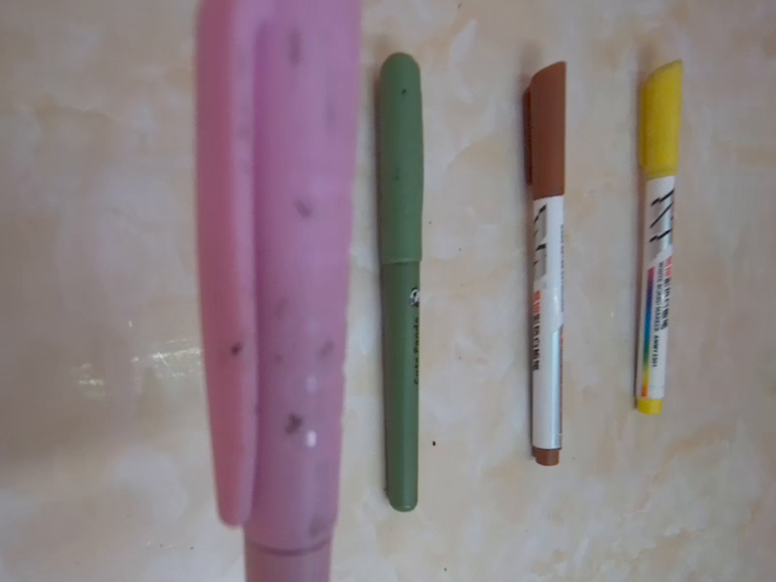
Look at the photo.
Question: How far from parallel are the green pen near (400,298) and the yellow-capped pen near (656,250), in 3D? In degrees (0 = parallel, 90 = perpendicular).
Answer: 4°.

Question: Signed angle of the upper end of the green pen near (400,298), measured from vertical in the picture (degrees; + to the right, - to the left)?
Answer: 0

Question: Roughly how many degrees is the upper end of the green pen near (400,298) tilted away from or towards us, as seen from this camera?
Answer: 1° towards.

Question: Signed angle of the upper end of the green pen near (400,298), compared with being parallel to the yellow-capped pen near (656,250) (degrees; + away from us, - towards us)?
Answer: 2

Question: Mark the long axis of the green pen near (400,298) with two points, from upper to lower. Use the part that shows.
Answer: (399,52) and (401,510)

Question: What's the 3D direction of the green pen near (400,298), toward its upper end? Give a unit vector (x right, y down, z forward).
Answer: [-0.03, -1.00, 0.00]

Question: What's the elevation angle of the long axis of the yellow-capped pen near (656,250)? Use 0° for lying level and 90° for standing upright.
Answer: 1°.

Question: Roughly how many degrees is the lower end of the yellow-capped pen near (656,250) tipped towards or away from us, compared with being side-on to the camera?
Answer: 1° away.

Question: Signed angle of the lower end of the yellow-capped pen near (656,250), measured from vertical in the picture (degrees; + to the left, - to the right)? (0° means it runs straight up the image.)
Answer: 1

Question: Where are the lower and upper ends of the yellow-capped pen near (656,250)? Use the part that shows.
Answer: (652,414) and (661,65)

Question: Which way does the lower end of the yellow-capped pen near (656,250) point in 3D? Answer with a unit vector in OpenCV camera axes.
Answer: [0.09, 1.00, 0.03]

